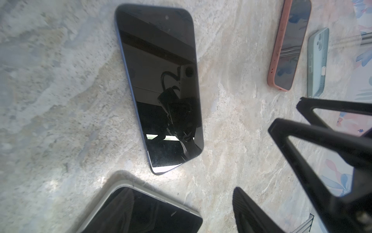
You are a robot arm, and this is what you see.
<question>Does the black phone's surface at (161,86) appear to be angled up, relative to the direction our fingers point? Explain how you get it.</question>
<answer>Normal (right, down, forward): x=0.53, y=0.18, z=-0.83
Fingers: x=-0.03, y=-0.43, z=0.90
Result: yes</answer>
